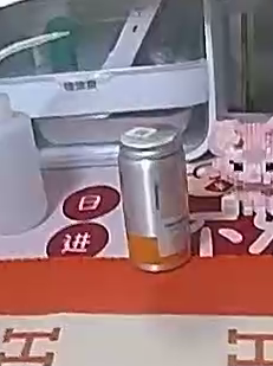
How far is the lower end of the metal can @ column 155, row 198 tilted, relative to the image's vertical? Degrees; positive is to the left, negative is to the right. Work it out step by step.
Ends: lower column 161, row 270; upper column 149, row 125
Result: -5

